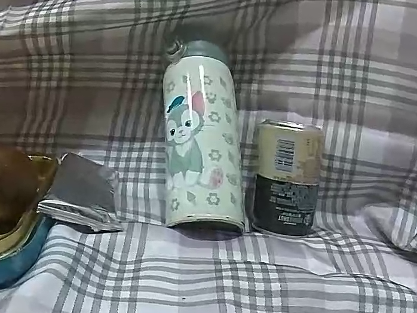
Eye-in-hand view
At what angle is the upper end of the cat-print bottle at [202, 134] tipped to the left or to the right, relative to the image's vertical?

left by 3°

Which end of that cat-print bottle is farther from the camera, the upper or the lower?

upper

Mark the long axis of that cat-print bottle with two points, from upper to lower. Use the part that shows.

[195, 39] and [204, 230]

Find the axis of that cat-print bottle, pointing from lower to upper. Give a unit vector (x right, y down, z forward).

x=-0.02, y=-0.91, z=0.41

